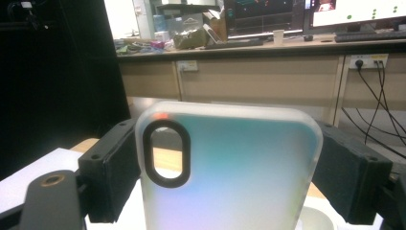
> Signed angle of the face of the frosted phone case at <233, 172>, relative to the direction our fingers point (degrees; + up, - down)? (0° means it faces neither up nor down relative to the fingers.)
-2
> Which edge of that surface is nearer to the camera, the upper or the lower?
upper
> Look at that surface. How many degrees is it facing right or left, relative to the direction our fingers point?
3 degrees left
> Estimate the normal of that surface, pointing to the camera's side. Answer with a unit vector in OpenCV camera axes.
(-0.06, 0.35, -0.94)
